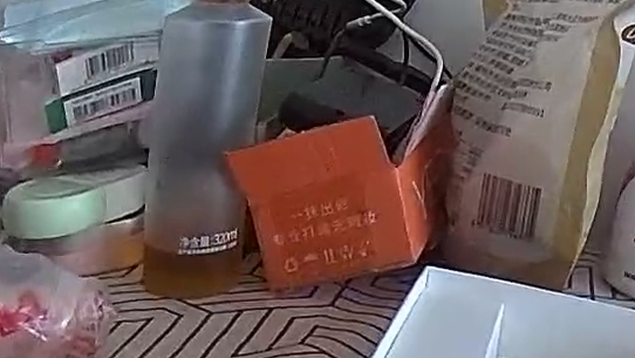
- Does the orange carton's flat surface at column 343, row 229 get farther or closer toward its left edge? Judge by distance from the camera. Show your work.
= Normal (right, down, forward): x=-0.19, y=0.27, z=-0.94
Result: Farther.
